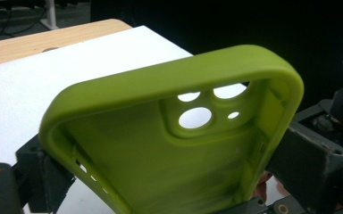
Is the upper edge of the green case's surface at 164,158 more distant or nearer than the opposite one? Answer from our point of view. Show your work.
Normal (right, down, forward): [0.20, 0.60, -0.77]
Result: Nearer.
